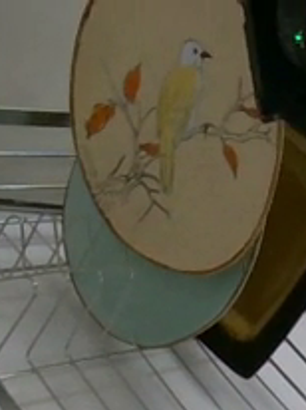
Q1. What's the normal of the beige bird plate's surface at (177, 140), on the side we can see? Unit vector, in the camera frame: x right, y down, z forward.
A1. x=-0.63, y=0.03, z=-0.78

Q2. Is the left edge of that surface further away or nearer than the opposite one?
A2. Further away

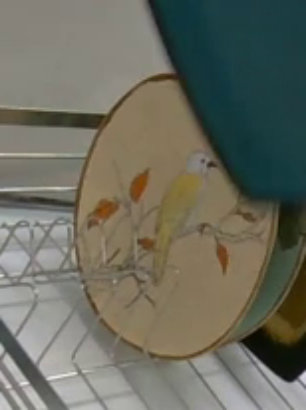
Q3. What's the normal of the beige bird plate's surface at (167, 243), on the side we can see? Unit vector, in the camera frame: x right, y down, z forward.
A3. x=-0.67, y=-0.14, z=-0.73

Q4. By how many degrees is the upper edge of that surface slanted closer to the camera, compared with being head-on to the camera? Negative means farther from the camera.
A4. -8

